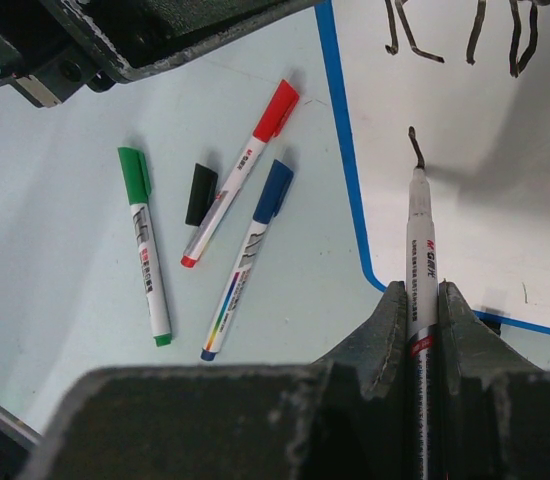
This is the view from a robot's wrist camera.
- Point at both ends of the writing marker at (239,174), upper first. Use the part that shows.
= (293,86) and (184,266)
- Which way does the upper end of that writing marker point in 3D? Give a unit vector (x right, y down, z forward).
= x=0.49, y=-0.83, z=-0.25
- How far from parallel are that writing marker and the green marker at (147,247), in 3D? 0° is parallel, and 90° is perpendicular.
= 46°
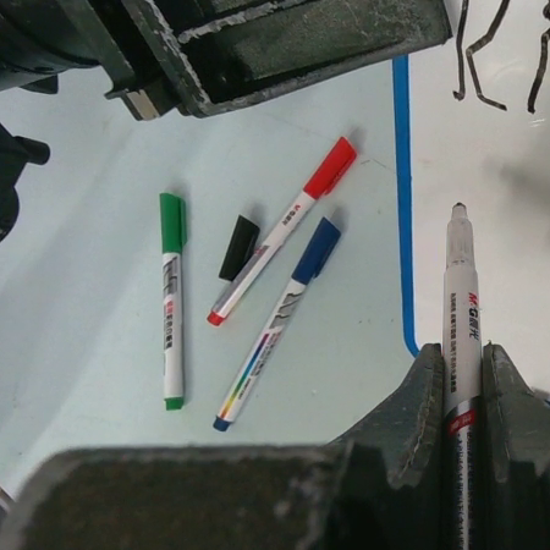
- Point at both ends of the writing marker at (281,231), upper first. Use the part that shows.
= (351,143) and (209,322)
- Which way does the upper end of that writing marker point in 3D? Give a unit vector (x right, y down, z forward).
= x=0.59, y=-0.79, z=-0.16
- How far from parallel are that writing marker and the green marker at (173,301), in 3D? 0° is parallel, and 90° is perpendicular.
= 46°
